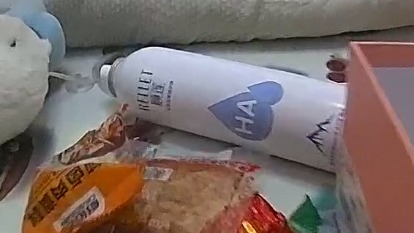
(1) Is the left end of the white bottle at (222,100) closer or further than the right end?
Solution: further
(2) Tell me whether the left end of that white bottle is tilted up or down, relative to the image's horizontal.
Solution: up
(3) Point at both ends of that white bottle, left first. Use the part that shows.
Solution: (100,72) and (343,134)
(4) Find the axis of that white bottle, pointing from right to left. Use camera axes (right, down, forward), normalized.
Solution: x=-0.89, y=-0.23, z=0.39
